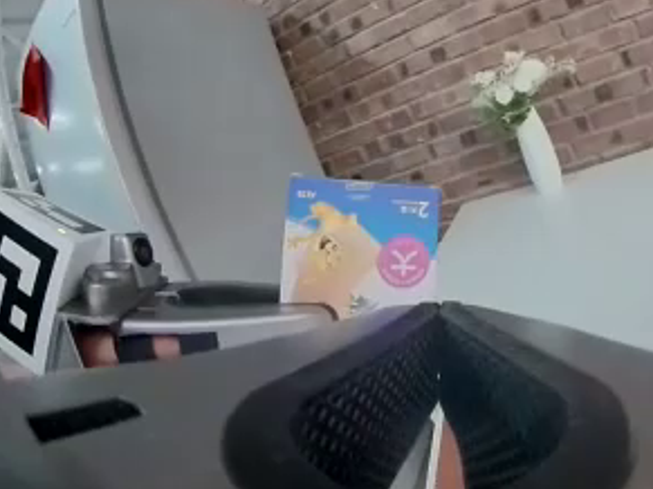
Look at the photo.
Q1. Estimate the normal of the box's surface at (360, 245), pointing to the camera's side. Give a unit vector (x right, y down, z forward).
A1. (-0.05, 0.17, -0.98)

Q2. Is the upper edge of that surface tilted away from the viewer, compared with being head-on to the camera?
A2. No.

